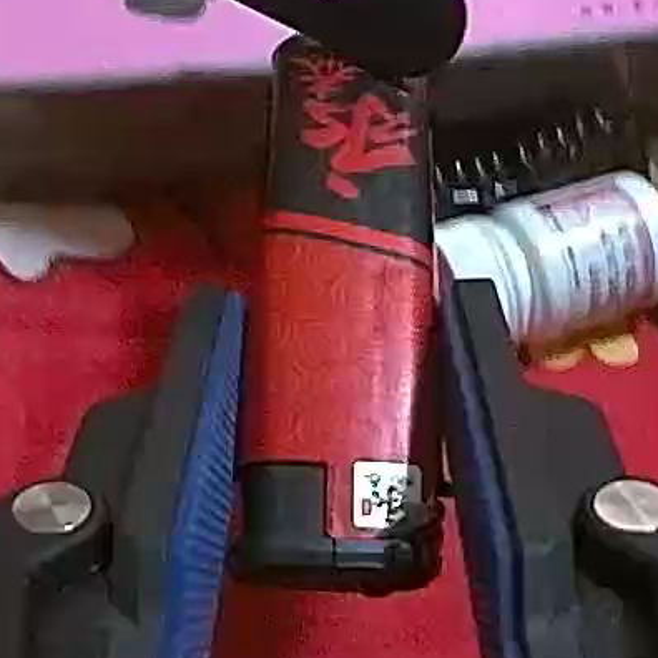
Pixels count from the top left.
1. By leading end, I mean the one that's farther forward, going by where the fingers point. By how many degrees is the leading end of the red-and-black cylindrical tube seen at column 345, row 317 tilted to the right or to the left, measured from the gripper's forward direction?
4 degrees right
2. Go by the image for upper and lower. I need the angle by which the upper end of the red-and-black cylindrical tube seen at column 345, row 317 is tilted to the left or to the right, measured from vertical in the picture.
3 degrees right
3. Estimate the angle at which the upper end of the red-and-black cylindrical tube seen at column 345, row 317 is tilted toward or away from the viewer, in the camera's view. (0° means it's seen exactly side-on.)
27 degrees away
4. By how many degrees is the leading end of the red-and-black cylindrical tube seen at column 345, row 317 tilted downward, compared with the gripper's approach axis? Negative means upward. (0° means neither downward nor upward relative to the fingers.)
-34
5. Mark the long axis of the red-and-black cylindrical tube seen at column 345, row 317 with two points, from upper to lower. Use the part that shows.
column 360, row 44 and column 330, row 589
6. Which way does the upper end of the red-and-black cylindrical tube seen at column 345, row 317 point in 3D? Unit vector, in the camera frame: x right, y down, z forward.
x=0.06, y=-0.91, z=0.41
